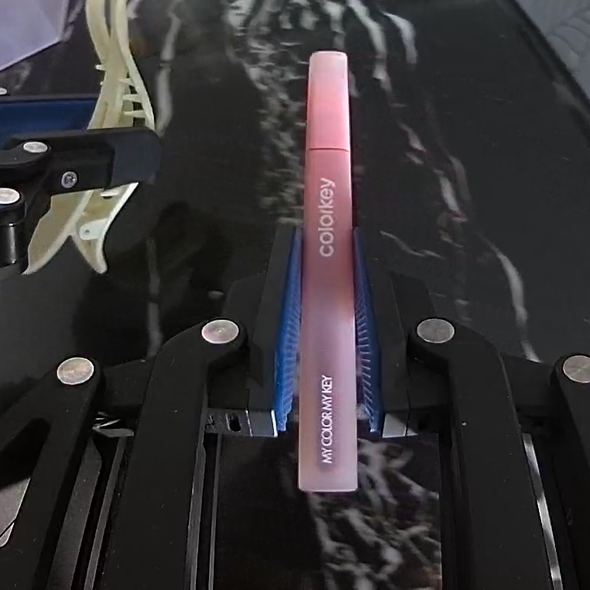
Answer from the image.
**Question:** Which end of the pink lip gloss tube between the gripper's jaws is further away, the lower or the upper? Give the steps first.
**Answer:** Ends: upper <328, 51>; lower <327, 492>
Axis, lower to upper (right, down, forward): (0.03, -0.96, 0.27)
Result: the upper end

